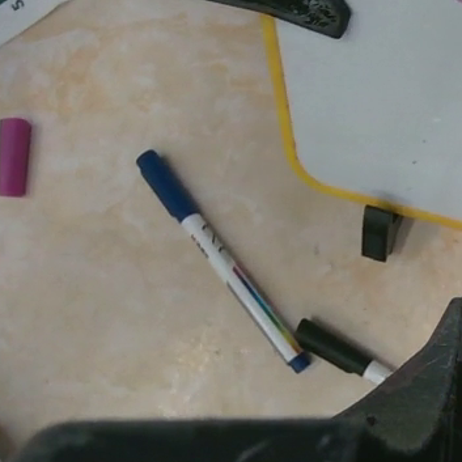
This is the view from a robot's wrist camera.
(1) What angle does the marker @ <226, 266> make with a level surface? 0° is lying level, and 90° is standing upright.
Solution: 0 degrees
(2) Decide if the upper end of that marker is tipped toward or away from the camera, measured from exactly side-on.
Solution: away
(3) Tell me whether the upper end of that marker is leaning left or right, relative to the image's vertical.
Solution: left
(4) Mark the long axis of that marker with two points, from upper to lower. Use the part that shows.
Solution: <142, 153> and <303, 368>
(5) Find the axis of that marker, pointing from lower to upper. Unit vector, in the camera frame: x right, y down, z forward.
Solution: (-0.53, -0.78, 0.32)
